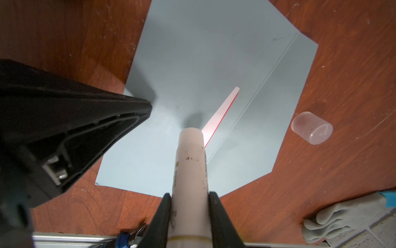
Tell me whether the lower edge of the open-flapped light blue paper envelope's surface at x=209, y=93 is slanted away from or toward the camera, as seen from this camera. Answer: Away from the camera.
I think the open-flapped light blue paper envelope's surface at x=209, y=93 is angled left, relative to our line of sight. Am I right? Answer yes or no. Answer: No.
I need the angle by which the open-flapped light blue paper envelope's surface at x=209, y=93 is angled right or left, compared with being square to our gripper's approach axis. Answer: 7 degrees right.
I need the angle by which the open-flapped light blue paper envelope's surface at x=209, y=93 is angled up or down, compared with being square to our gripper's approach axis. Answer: 4 degrees down.
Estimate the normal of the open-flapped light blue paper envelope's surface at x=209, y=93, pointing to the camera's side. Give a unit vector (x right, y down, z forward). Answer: (0.19, 0.52, -0.84)
